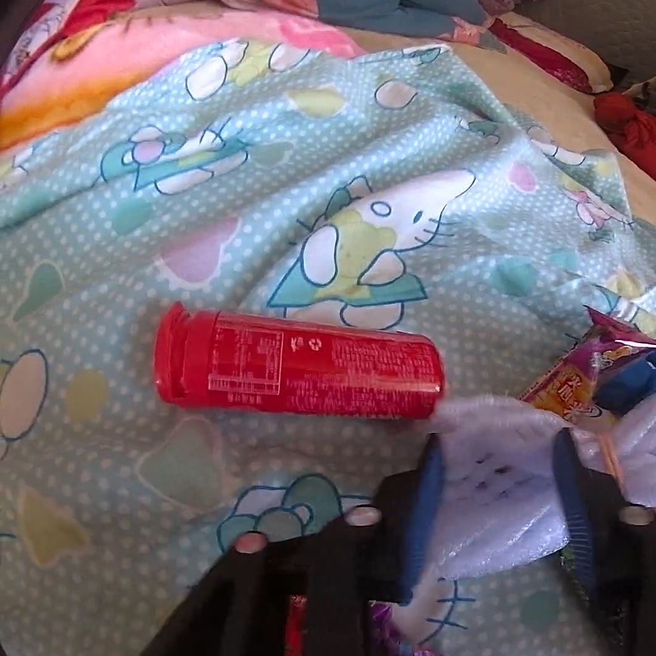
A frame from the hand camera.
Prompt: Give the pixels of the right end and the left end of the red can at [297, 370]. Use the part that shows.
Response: [445, 382] and [153, 355]

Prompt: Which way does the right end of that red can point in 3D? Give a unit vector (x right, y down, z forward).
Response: x=0.98, y=0.12, z=0.16

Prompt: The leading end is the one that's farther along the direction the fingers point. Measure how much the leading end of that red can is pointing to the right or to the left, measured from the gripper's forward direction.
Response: Right by 58°.

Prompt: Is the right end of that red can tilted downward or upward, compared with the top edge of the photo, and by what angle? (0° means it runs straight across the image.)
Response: Down by 5°.

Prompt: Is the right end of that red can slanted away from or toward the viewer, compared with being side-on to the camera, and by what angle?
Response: Away by 6°.

